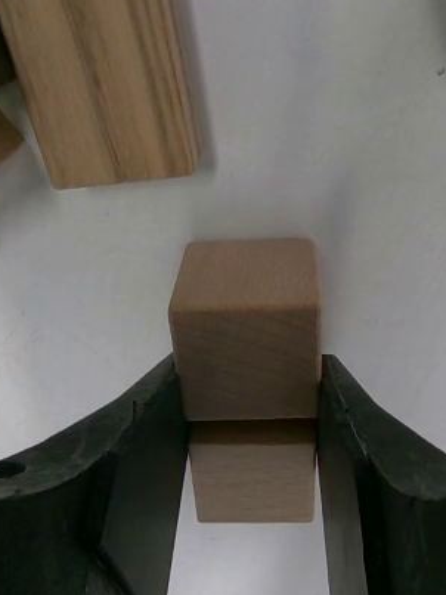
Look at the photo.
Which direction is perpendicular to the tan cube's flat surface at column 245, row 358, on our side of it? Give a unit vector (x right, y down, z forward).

[-0.11, 0.55, -0.83]

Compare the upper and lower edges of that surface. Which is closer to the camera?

the upper edge

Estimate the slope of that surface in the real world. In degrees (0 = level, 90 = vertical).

2°

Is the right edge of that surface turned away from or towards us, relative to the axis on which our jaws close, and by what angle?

1° towards us

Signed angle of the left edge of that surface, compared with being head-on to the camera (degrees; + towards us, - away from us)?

-5

